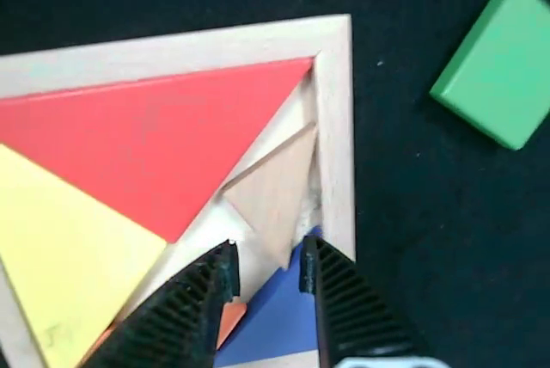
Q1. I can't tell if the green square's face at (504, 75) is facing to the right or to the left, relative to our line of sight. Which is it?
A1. to the right

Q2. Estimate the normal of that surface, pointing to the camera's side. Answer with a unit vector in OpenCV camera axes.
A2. [0.16, 0.31, -0.94]

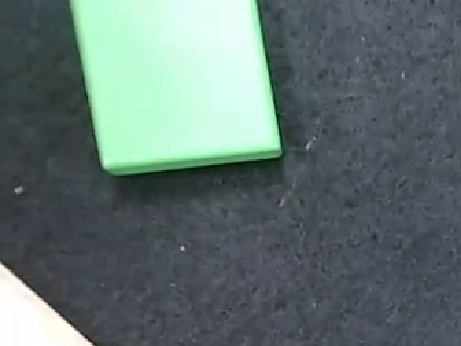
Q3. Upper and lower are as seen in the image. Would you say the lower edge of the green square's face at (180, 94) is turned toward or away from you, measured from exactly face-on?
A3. toward me

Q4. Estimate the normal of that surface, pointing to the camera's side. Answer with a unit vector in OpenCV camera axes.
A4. [-0.09, -0.15, -0.98]

